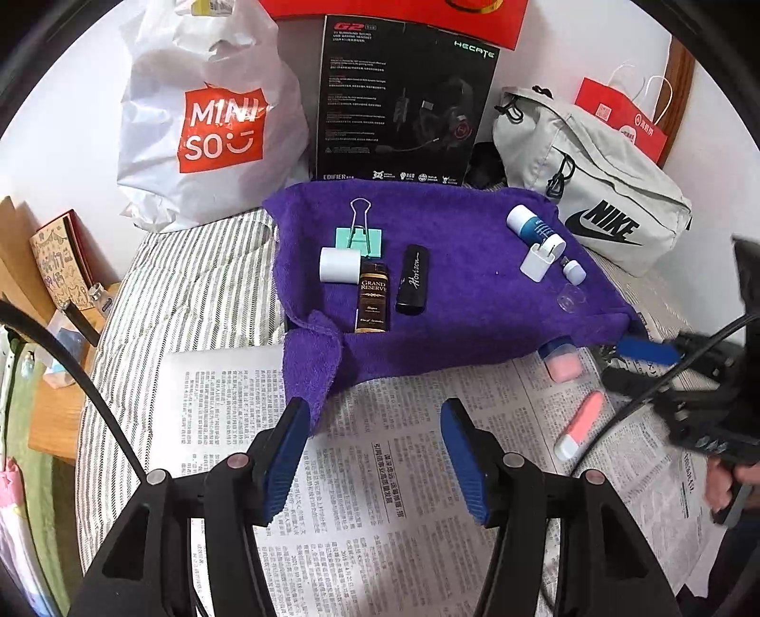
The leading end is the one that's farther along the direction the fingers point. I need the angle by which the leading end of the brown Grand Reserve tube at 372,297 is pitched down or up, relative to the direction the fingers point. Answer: up by 39 deg
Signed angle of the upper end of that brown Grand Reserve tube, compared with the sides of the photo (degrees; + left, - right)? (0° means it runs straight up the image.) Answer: -2
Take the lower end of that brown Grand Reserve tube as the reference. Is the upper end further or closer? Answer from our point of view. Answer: further
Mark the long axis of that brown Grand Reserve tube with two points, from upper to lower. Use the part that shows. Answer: 374,261 and 371,333
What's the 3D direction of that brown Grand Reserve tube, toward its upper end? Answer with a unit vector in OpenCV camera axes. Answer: [0.01, -0.76, 0.65]
